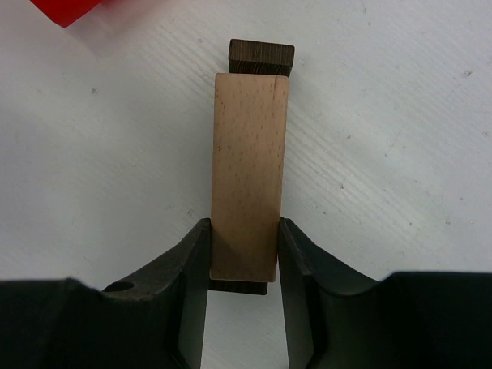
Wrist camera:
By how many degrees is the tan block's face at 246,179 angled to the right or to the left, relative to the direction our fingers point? right by 1 degree
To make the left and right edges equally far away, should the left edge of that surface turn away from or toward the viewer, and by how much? 0 degrees
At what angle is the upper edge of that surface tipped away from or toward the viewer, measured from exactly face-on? toward by 7 degrees
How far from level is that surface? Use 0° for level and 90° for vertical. 3 degrees
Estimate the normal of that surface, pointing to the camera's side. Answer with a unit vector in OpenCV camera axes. x=0.00, y=0.13, z=-0.99
